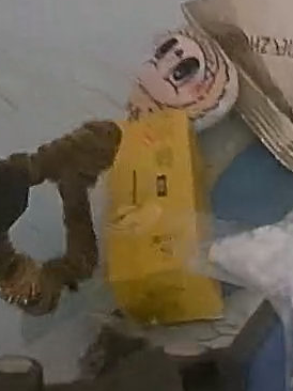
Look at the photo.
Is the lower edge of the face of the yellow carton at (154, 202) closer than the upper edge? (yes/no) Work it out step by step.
Normal (right, down, forward): [-0.34, -0.62, -0.71]
Result: Yes.
